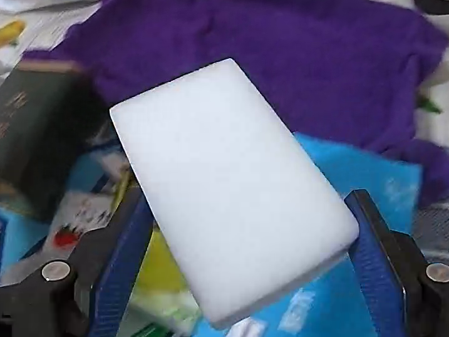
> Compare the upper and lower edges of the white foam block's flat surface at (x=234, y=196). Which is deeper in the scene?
upper
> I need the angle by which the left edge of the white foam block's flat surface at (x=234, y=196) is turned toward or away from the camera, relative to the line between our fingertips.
5 degrees away
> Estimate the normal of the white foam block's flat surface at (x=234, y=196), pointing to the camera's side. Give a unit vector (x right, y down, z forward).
(-0.14, -0.38, -0.92)
